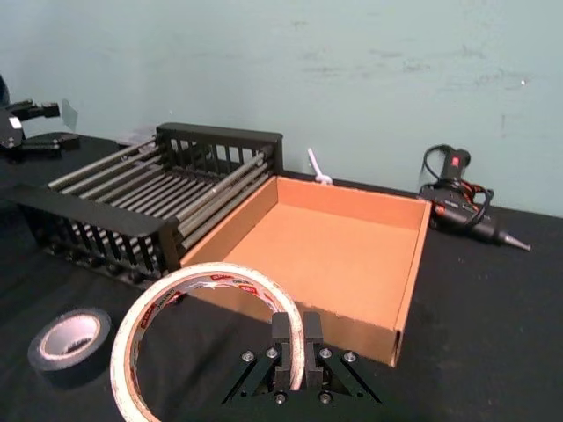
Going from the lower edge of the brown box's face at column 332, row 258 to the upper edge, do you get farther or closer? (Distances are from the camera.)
Farther.

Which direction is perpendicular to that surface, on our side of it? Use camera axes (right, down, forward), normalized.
[-0.06, -0.86, -0.51]

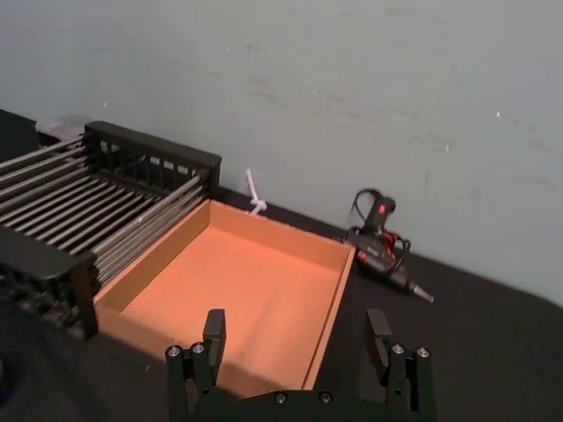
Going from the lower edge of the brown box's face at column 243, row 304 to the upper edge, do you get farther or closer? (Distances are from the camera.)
Farther.

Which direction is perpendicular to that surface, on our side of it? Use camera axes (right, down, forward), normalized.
[0.13, -0.84, -0.53]

